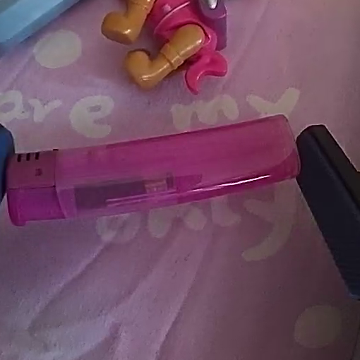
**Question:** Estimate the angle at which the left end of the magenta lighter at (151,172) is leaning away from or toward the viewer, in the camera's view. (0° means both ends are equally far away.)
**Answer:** toward by 5°

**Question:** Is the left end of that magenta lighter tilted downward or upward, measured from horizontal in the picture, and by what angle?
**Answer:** down by 10°

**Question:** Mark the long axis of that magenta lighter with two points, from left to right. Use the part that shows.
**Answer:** (5,192) and (294,140)

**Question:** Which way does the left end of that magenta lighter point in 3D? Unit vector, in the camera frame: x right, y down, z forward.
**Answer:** (-0.97, 0.20, -0.13)

